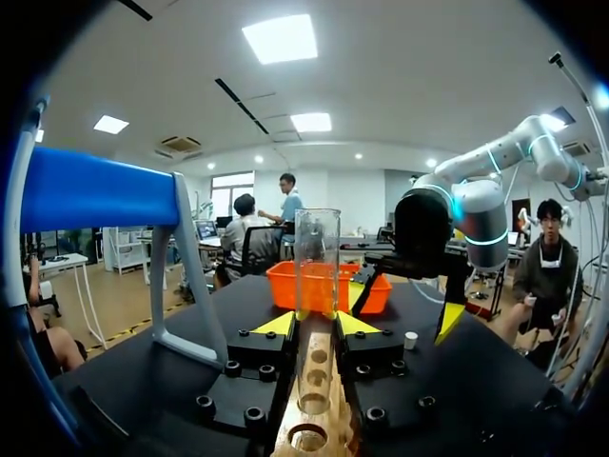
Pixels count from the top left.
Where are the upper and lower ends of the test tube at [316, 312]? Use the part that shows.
[318, 209] and [314, 413]
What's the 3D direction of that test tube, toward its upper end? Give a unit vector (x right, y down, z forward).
[0.02, -1.00, 0.04]
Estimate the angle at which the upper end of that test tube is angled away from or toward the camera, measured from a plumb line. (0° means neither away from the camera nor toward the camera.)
Away from the camera by 3 degrees
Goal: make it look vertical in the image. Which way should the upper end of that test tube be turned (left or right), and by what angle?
Turn it left by 1 degree
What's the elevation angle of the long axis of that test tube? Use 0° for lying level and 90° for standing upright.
87 degrees
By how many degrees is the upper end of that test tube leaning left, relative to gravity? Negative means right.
1
